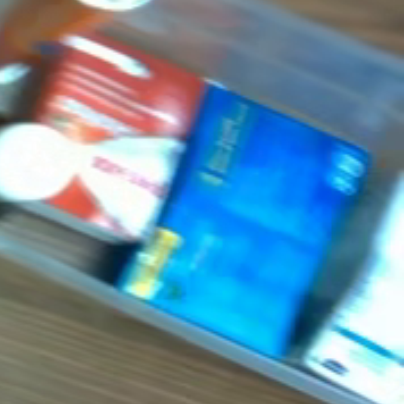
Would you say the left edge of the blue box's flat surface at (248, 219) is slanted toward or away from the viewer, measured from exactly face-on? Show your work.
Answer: Normal (right, down, forward): x=0.53, y=-0.05, z=-0.85
Result: toward
